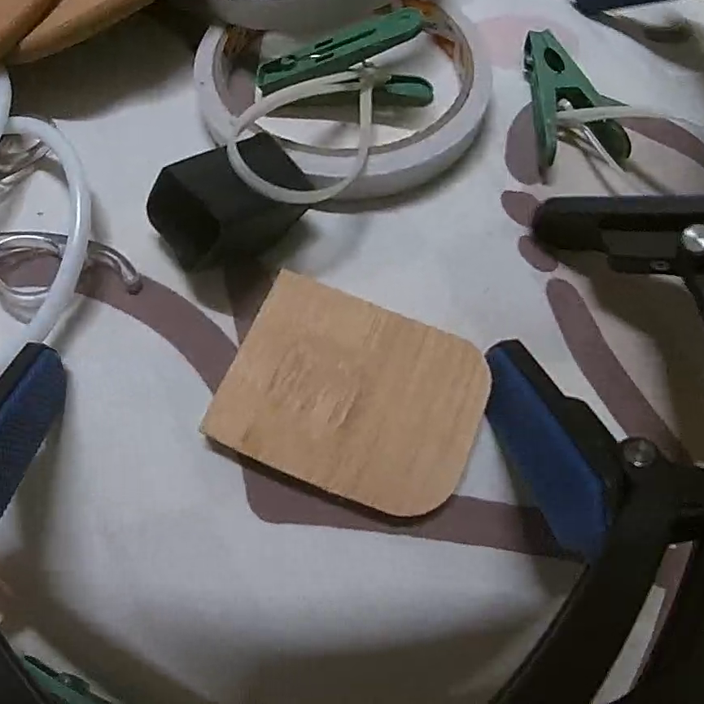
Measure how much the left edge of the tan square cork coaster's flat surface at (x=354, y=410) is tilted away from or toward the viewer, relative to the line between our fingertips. 6° away from the viewer
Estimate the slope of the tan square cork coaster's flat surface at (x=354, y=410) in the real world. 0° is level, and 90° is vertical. 1°
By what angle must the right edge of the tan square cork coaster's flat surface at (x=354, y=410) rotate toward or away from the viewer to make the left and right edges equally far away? turn it 5° toward the viewer
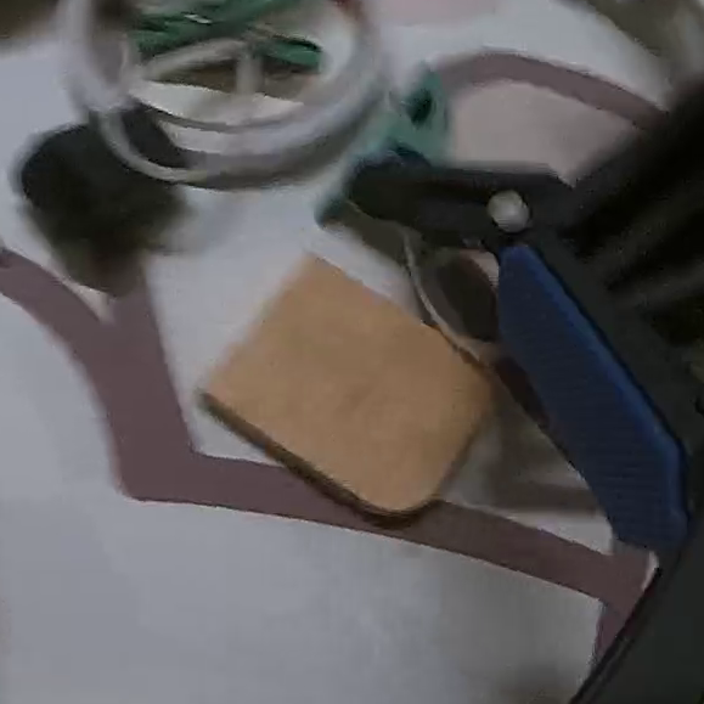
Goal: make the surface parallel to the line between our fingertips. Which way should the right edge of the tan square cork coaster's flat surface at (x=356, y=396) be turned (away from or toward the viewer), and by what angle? turn it 1° away from the viewer
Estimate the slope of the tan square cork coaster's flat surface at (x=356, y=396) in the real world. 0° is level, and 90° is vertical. 2°
